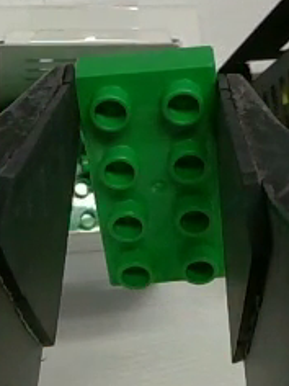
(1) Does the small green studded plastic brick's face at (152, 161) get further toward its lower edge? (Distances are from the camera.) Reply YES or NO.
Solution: YES
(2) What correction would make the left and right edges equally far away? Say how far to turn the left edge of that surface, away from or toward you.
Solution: turn it toward me by 2 degrees
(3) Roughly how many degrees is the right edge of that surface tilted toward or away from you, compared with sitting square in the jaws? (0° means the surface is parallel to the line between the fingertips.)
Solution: away by 1 degree
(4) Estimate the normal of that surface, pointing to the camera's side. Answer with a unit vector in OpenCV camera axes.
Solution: x=-0.03, y=0.61, z=-0.79
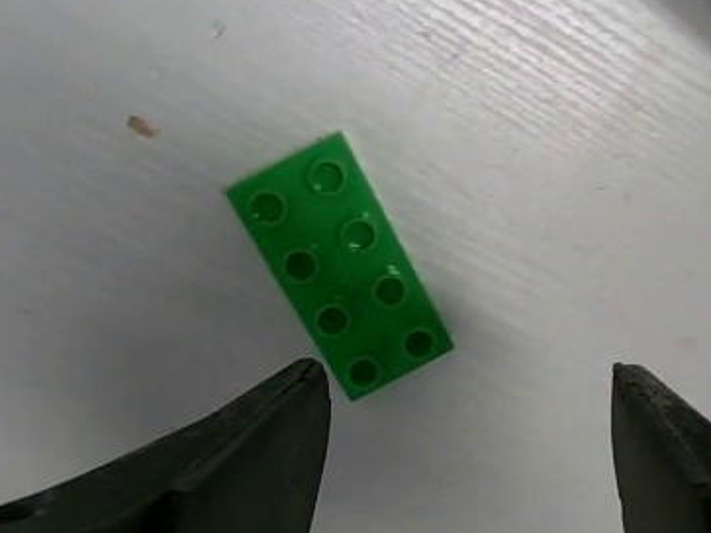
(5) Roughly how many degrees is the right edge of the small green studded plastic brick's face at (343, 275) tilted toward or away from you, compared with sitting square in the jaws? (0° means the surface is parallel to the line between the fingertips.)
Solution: away by 16 degrees
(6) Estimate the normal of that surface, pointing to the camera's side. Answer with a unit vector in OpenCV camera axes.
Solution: x=0.09, y=0.19, z=-0.98
